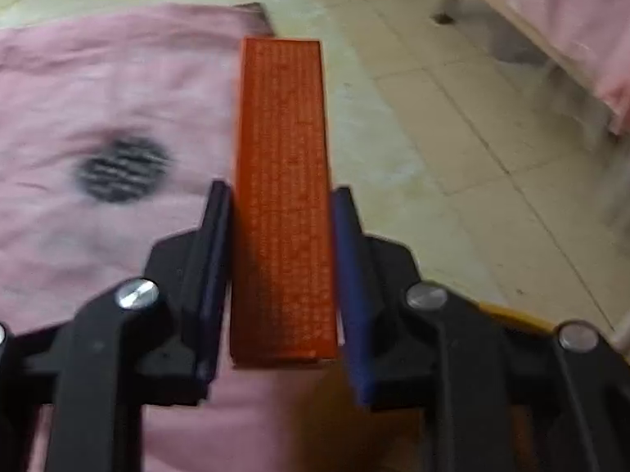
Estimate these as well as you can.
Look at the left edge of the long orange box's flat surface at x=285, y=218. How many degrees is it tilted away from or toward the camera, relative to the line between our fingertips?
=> Toward by 2 deg
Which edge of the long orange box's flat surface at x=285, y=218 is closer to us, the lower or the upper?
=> Lower
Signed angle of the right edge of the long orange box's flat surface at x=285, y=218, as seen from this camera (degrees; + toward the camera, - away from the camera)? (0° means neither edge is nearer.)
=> -4
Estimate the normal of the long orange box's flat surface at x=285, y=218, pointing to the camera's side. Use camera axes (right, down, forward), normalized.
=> x=0.11, y=-0.36, z=-0.93
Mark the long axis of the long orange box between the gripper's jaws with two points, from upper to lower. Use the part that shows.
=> x=281, y=36 and x=283, y=368
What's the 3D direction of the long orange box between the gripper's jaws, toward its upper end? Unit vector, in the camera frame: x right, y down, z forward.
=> x=-0.04, y=-0.93, z=0.36
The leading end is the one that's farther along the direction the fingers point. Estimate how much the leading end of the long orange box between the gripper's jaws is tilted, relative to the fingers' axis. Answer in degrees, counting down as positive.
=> -37
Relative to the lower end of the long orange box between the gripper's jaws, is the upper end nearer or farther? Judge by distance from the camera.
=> Farther
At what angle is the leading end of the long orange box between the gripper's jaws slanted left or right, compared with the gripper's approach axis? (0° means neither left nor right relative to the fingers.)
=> 0 deg
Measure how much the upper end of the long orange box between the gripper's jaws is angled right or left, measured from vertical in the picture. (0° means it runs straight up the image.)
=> 0 deg
